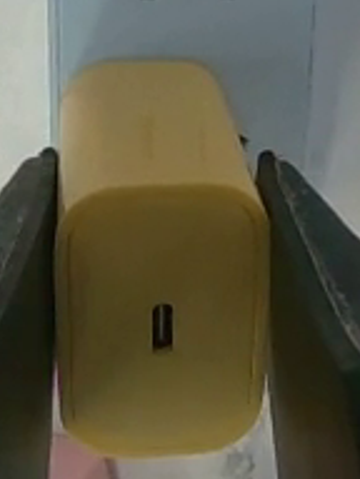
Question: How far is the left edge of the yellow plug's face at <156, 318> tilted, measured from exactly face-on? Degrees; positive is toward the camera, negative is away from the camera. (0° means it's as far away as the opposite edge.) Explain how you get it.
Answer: Normal (right, down, forward): [0.06, 0.45, -0.89]
Result: 3

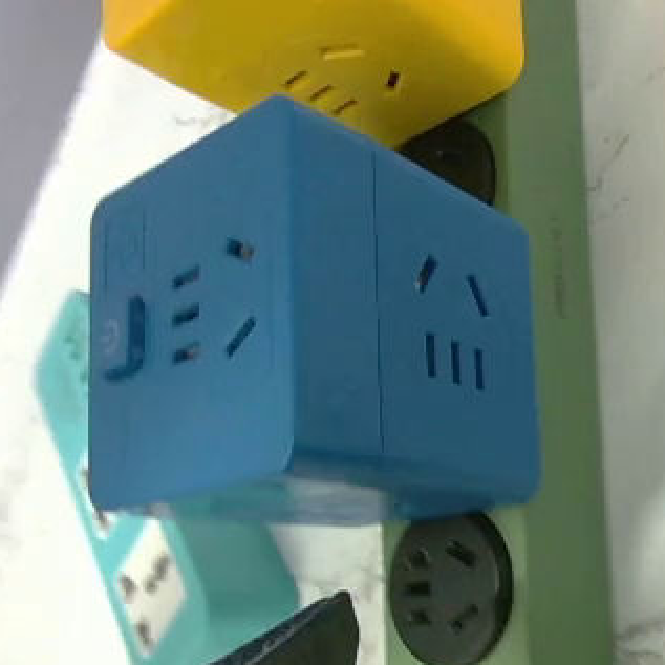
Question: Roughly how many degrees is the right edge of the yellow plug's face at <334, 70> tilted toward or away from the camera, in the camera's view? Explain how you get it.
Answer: Normal (right, down, forward): [0.04, 0.92, -0.38]
Result: Away by 1°

